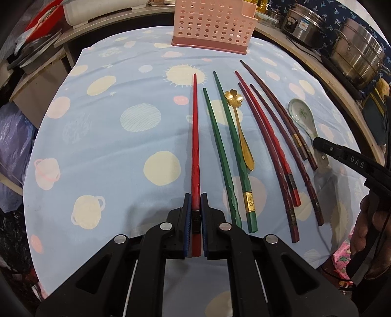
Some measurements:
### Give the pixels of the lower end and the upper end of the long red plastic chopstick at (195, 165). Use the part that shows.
(196, 256) and (194, 73)

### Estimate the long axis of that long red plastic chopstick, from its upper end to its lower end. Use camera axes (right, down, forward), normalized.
(0.01, 0.86, -0.51)

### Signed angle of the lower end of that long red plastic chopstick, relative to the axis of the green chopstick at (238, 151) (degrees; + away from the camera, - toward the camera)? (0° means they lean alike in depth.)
-5

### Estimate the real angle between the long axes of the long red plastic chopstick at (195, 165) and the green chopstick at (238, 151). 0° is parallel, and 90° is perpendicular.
7 degrees

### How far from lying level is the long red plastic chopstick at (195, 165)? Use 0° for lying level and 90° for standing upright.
4 degrees

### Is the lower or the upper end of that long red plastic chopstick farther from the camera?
upper

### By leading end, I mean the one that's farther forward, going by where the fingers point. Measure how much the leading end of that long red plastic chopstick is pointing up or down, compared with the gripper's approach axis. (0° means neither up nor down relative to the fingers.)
44 degrees up

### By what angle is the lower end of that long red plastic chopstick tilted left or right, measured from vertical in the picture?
1 degree right

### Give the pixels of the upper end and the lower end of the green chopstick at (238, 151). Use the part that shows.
(213, 71) and (253, 232)

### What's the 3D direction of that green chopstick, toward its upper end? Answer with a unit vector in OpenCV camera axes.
(-0.09, -0.90, 0.43)

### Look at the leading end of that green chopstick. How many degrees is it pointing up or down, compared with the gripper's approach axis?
49 degrees up

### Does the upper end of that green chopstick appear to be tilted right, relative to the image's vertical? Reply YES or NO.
NO

